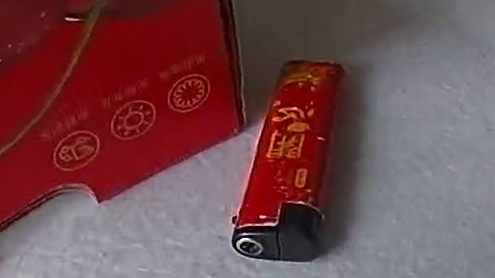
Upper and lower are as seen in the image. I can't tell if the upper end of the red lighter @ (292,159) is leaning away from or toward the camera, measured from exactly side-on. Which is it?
away
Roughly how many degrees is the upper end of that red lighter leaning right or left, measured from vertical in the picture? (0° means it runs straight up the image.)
13° right
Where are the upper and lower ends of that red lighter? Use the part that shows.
(317,59) and (268,261)
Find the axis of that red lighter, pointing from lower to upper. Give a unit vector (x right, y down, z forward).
x=0.18, y=-0.66, z=0.73
